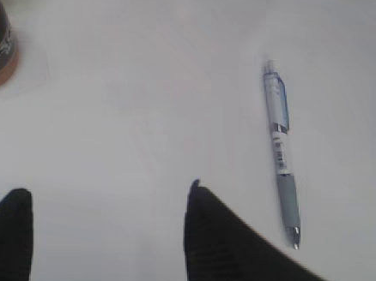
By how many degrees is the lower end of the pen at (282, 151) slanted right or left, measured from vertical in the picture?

7° right

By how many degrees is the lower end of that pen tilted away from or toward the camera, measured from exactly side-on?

7° toward

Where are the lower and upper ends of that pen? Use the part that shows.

(294, 248) and (271, 60)

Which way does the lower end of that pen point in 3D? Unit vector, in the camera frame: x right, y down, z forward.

(0.06, 0.99, -0.15)

